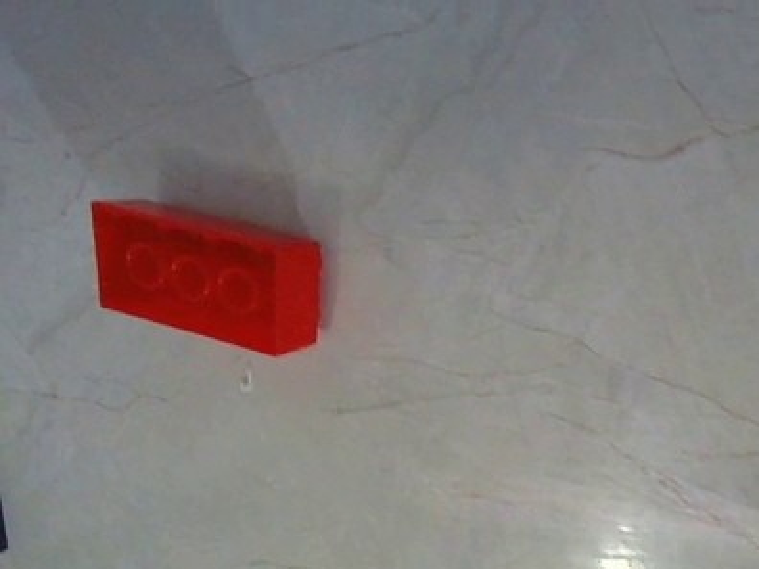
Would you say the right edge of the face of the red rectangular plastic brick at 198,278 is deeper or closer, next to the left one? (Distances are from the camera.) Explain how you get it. Normal (right, down, forward): x=-0.50, y=0.05, z=-0.86
Result: Closer
